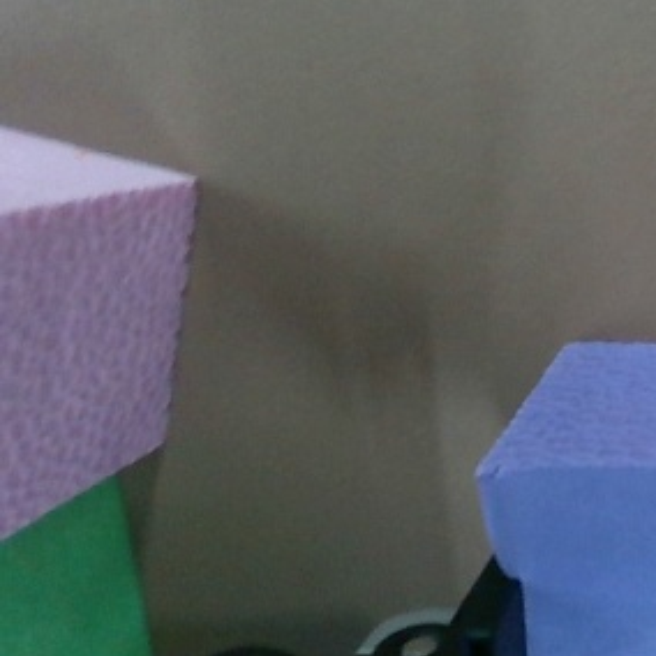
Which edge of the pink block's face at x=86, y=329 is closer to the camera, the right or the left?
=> Left
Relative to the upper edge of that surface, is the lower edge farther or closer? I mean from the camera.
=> Farther
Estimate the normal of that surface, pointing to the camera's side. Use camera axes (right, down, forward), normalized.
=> x=0.89, y=0.28, z=-0.37
